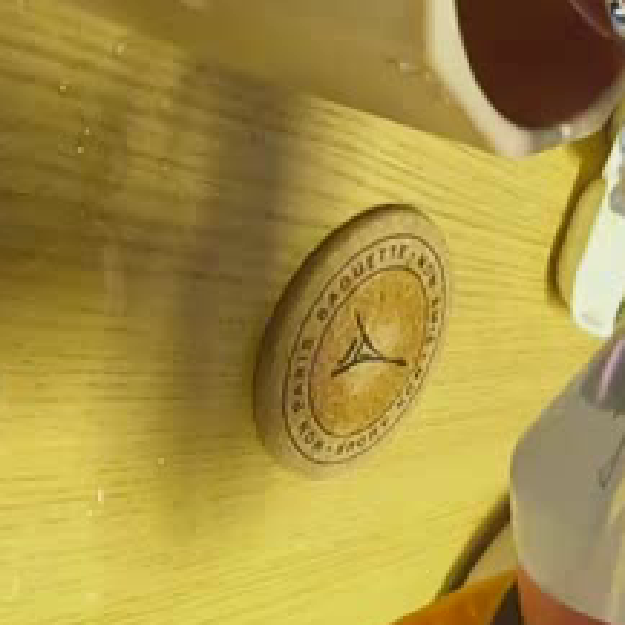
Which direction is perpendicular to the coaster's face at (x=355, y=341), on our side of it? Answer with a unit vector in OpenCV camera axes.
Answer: x=0.75, y=0.23, z=-0.62
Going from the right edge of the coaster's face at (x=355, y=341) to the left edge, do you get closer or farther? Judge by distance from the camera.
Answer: Closer
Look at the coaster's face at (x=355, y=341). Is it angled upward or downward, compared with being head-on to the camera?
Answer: Downward
